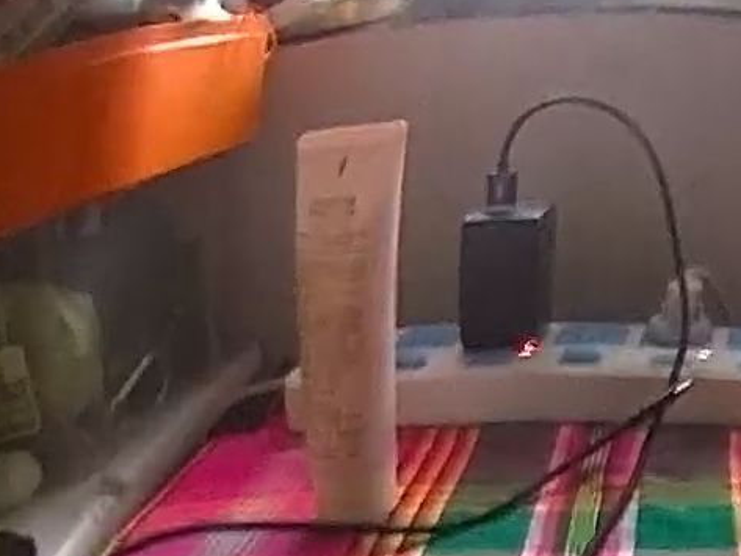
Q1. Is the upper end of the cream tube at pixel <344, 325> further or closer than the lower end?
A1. Closer.

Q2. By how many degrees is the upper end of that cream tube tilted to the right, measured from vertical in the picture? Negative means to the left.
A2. 1

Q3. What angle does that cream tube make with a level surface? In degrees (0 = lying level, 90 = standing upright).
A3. 84 degrees.

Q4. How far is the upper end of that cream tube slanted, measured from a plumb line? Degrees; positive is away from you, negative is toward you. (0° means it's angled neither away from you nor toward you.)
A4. 5

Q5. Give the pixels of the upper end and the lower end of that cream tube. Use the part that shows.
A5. <357, 124> and <351, 527>

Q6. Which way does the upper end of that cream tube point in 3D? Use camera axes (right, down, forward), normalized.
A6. x=-0.04, y=-0.99, z=-0.13

